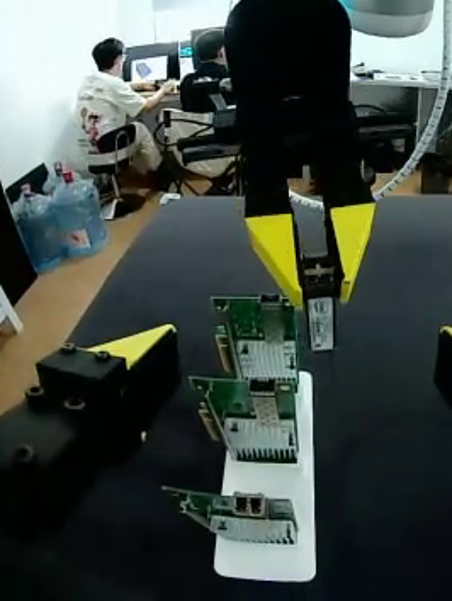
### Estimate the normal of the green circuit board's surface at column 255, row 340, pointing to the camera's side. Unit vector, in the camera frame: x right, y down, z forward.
[-0.18, 0.67, -0.72]

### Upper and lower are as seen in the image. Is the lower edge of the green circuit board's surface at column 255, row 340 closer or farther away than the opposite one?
Farther away

